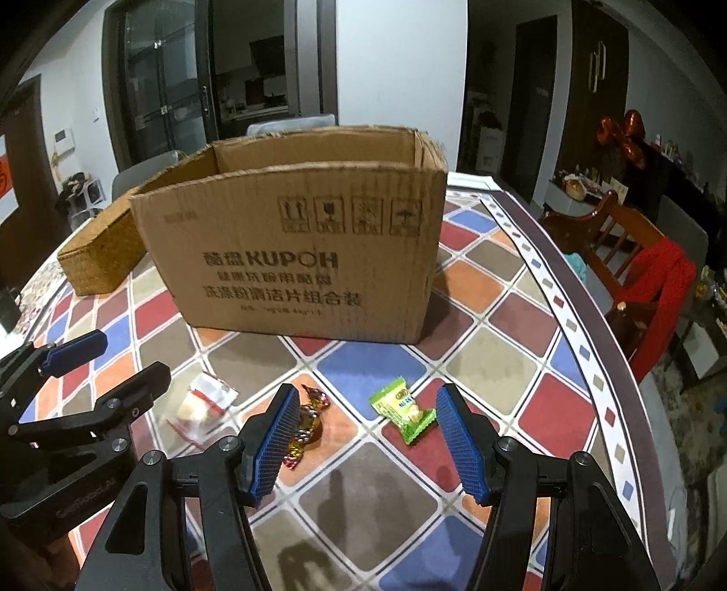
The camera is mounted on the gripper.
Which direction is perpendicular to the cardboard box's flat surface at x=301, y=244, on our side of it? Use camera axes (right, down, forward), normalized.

x=-0.10, y=0.69, z=-0.72

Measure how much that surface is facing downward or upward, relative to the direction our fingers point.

down by 32°

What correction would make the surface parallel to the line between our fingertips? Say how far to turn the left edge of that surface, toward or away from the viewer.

turn it toward the viewer by 5°

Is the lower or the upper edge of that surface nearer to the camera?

upper

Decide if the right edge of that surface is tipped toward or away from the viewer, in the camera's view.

toward

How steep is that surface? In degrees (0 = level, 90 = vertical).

90°

